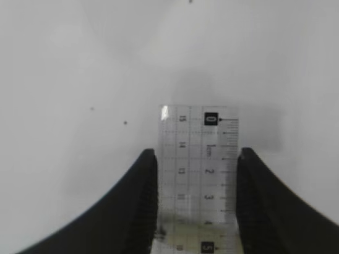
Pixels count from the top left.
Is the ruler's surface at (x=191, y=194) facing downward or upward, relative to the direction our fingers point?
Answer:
upward
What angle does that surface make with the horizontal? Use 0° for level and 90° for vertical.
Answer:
9°
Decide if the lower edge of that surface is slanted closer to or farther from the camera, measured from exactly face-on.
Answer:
farther from the camera
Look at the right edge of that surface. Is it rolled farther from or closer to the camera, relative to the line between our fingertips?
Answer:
closer to the camera
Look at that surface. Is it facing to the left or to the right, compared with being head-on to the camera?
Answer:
to the left
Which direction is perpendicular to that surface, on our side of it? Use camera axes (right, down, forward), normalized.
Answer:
[-0.21, 0.09, -0.97]
